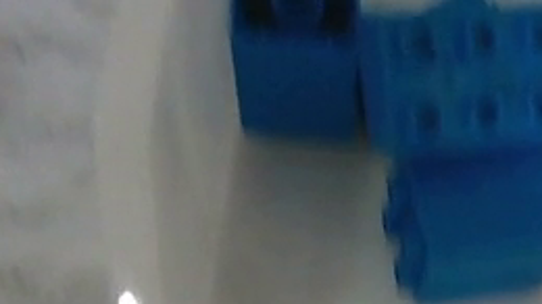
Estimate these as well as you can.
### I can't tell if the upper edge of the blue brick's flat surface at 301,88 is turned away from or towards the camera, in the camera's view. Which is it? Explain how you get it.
Normal (right, down, forward): (0.03, 0.83, -0.56)
Result: Towards the camera.

